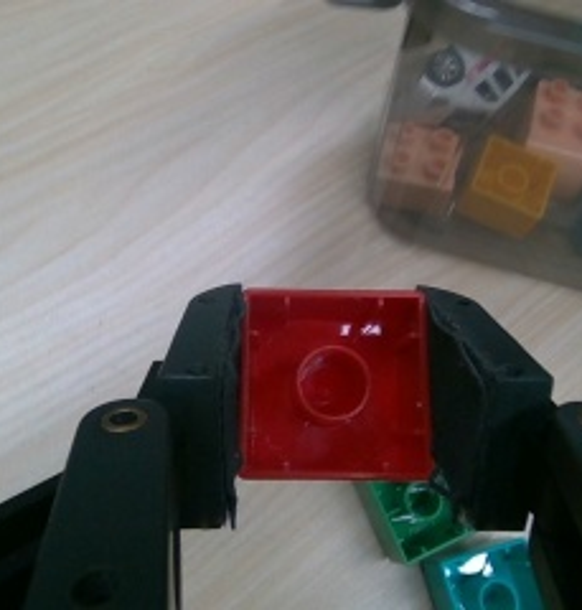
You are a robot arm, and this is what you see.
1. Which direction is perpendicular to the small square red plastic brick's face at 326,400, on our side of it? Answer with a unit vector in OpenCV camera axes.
(0.03, -0.31, -0.95)
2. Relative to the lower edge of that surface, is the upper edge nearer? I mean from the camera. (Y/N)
N
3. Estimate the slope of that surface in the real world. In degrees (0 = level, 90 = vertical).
5°.
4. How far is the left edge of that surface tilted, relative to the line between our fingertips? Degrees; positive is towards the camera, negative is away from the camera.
1
